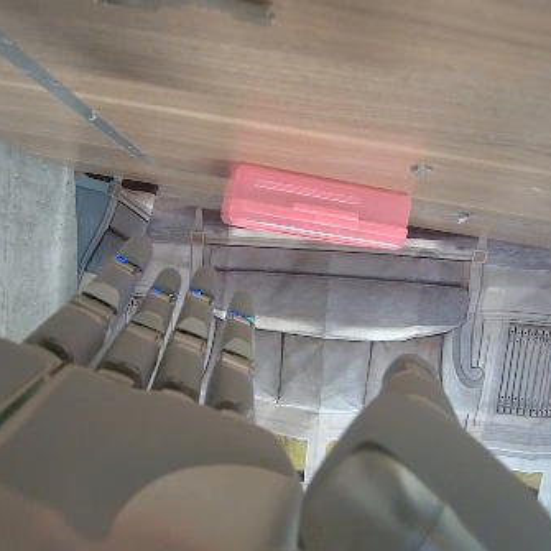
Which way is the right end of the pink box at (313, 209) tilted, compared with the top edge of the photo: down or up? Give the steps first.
Ends: right (408, 227); left (224, 193)
Result: Down
